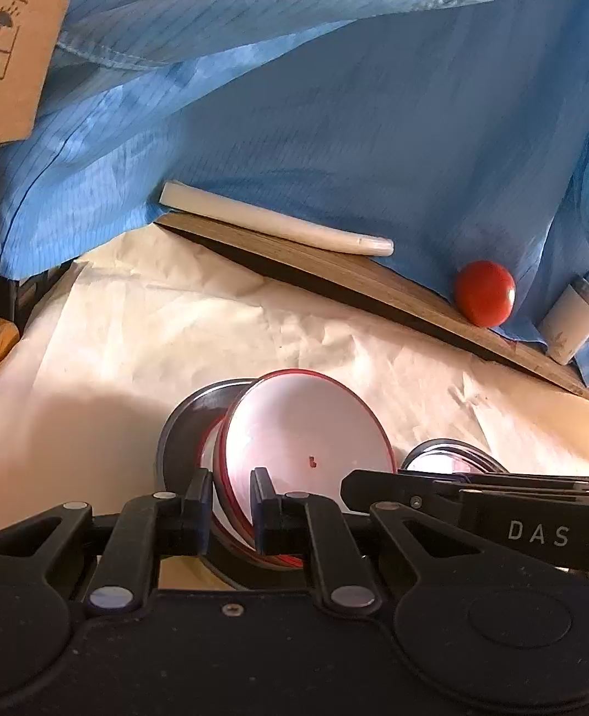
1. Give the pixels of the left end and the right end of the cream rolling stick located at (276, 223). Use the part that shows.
(160, 197) and (391, 258)
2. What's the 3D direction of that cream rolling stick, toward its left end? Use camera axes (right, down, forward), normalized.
(-0.89, -0.13, -0.44)
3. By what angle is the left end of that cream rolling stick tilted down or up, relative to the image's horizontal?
15 deg up
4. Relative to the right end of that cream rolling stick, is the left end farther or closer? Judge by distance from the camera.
closer
